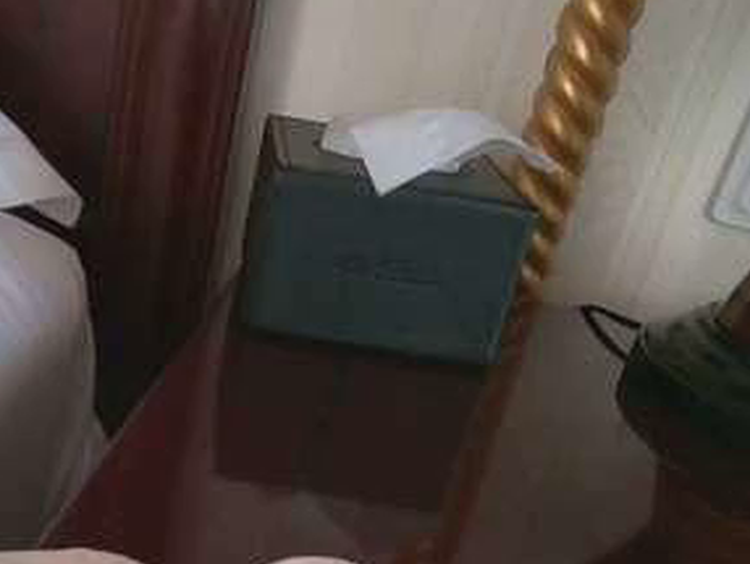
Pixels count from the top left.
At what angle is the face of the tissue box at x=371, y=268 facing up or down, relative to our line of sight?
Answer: Down by 23 deg
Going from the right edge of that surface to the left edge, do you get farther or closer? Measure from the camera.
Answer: Closer
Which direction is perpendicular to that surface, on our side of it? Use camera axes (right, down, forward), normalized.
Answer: [0.15, 0.40, -0.90]
